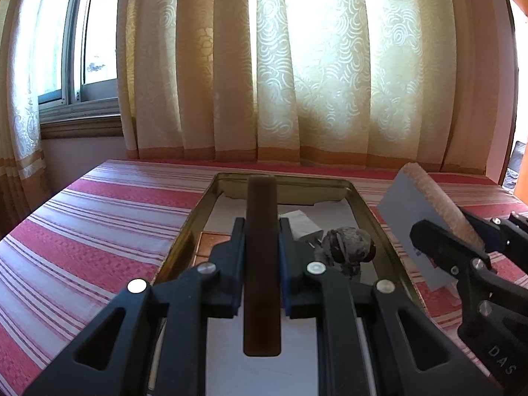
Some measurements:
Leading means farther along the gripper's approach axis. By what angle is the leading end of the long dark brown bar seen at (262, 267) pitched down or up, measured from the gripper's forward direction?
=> Up by 39 deg
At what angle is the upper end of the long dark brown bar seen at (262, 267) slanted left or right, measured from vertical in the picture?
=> Left by 1 deg
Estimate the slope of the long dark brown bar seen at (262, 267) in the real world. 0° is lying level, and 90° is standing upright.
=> 33 deg
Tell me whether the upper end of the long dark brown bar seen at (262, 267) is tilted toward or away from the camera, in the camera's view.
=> Away from the camera
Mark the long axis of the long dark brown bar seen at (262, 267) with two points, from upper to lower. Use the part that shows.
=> (261, 176) and (262, 356)
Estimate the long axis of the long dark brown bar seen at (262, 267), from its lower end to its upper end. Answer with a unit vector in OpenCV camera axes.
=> x=-0.01, y=-0.88, z=0.47
